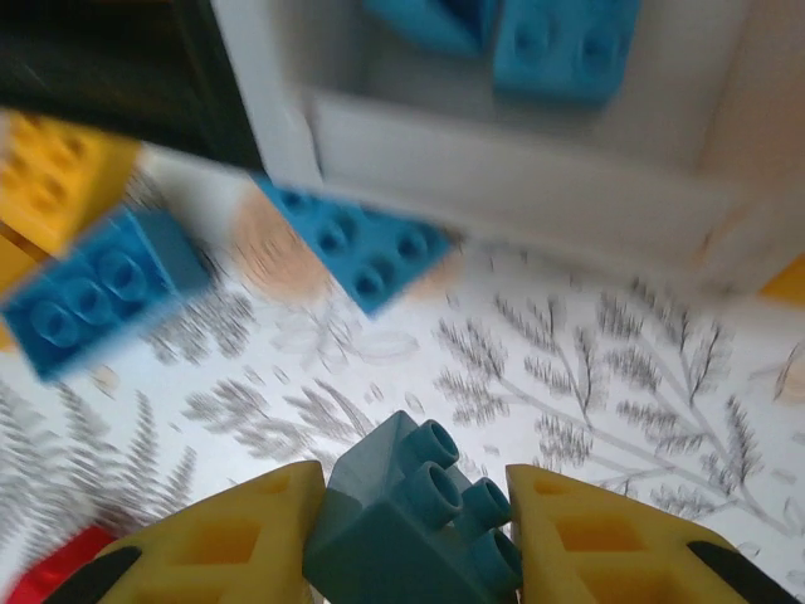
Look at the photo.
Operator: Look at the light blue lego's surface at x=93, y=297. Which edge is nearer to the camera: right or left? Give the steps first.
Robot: Normal (right, down, forward): (-0.16, 0.18, -0.97)
Result: the right edge
